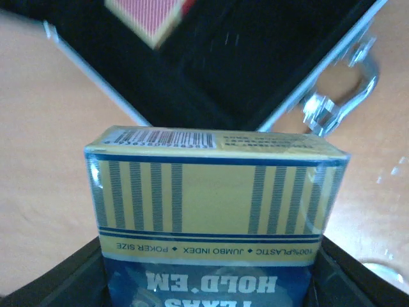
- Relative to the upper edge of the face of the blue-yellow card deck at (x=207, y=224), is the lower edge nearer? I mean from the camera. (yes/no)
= No
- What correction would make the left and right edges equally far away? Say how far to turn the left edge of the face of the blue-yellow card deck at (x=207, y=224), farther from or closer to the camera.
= Turn it farther from the camera by 2°
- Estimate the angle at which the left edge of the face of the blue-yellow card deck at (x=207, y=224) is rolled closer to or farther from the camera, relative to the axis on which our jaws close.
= Closer by 2°
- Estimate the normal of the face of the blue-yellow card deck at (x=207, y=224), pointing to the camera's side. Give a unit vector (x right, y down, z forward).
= (0.02, 0.32, -0.95)
